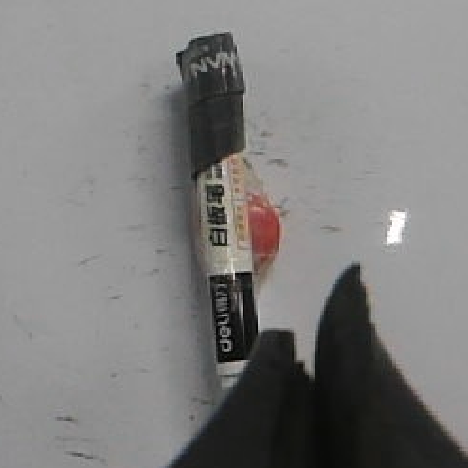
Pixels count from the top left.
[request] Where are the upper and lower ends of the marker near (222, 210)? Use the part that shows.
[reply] (207, 34) and (237, 388)
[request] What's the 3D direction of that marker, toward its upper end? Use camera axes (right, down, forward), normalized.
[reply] [-0.09, -1.00, 0.02]
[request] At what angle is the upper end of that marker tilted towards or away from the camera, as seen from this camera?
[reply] 3° away from the camera
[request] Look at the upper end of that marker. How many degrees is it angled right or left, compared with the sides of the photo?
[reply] 5° left
